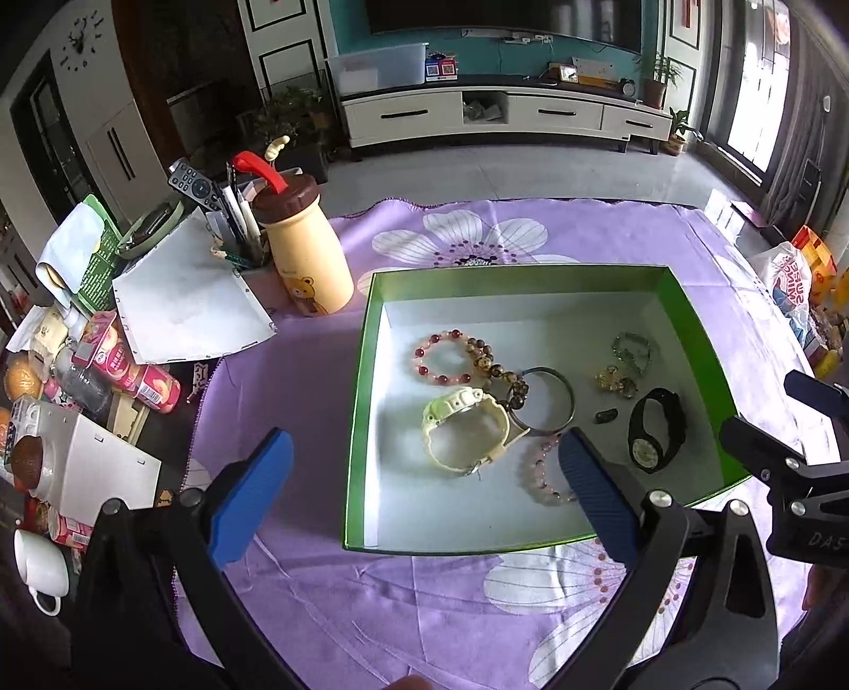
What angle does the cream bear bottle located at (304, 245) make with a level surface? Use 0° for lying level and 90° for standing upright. 83 deg
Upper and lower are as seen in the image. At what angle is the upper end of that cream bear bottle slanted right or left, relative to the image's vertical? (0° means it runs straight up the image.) Left by 18 deg
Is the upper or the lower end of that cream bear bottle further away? Lower
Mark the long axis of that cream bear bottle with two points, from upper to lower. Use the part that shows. (284, 176) and (328, 314)
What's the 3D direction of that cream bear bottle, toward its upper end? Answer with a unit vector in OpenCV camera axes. x=-0.07, y=-0.66, z=-0.75
